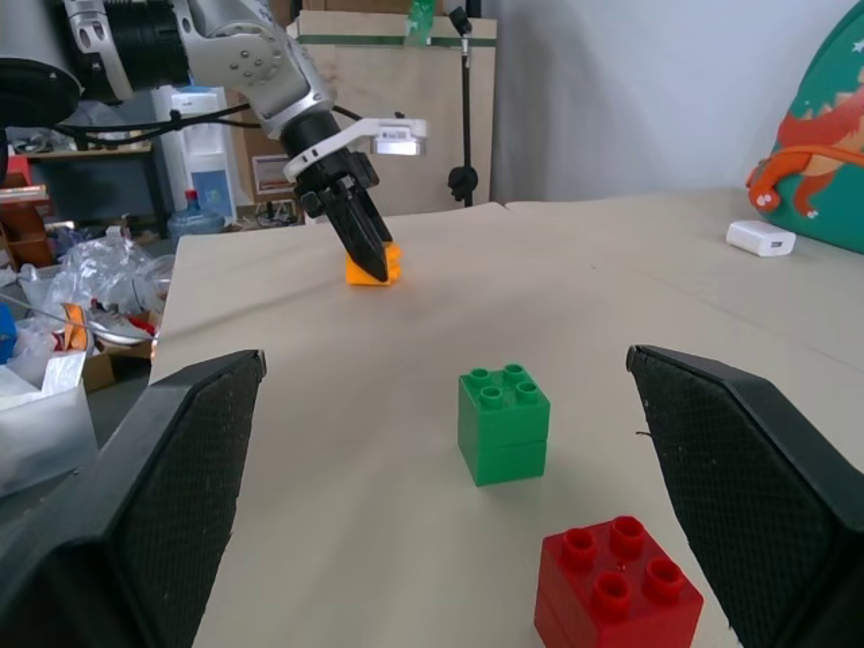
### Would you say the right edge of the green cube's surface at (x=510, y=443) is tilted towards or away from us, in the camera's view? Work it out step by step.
Normal (right, down, forward): x=0.20, y=0.39, z=-0.90
Result: Away from us

